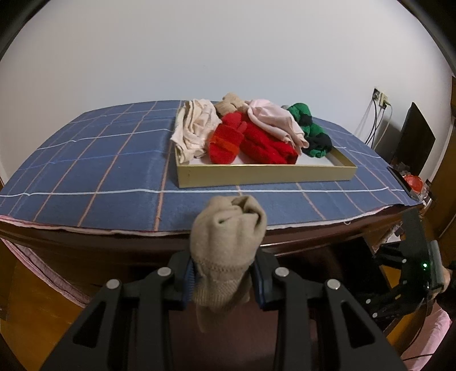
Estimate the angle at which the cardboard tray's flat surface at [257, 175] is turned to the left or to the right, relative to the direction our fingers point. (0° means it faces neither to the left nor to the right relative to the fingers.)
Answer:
To the right by 14 degrees.
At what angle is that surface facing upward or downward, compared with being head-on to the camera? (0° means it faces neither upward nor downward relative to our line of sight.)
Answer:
Downward by 39 degrees.
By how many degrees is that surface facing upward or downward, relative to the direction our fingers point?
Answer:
Downward by 28 degrees.
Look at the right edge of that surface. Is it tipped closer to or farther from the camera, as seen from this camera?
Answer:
Farther from the camera.
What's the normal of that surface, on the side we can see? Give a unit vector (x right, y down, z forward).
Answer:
[0.23, 0.63, -0.74]
